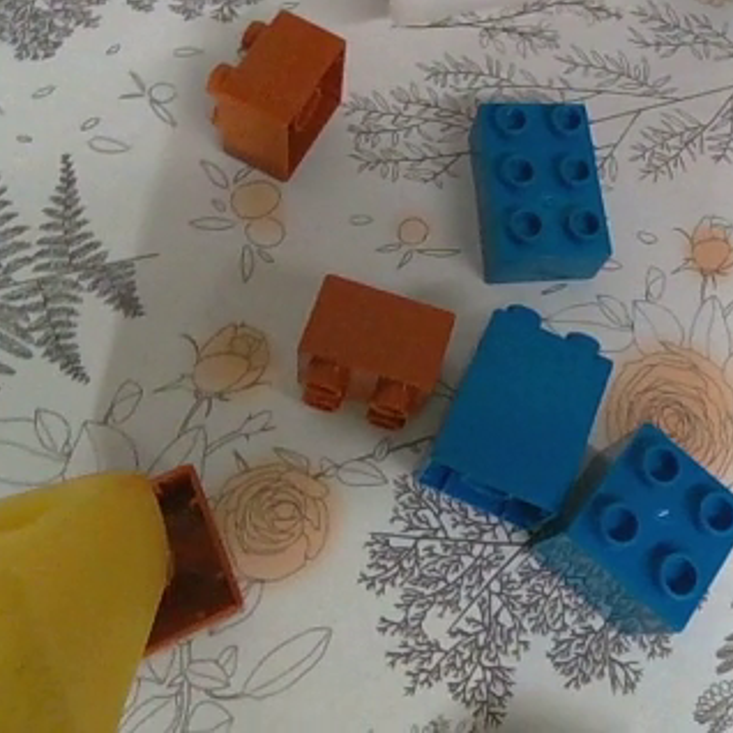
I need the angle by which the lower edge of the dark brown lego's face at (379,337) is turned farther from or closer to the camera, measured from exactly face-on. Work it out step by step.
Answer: Normal (right, down, forward): (0.05, -0.26, -0.97)
Result: Closer to the camera by 17 deg
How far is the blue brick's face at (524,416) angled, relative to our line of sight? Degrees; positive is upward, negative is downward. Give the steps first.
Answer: Normal (right, down, forward): (0.05, -0.27, -0.96)
Result: 13
